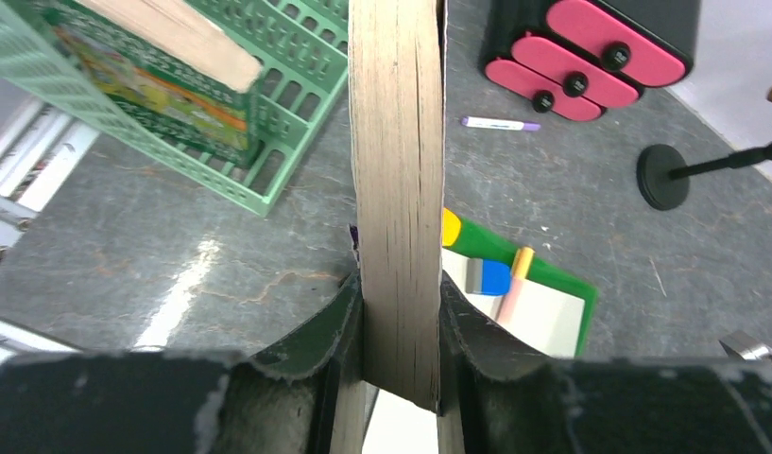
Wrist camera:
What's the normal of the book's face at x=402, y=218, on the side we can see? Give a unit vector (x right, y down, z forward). (-0.32, 0.21, -0.93)
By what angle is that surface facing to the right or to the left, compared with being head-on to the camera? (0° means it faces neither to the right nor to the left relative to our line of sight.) 17° left
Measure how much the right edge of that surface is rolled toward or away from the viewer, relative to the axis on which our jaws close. 16° toward
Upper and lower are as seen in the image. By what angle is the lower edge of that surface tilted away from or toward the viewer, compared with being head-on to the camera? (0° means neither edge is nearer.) 11° away
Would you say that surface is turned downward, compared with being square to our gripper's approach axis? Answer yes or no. no
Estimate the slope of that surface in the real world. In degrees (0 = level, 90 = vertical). 42°
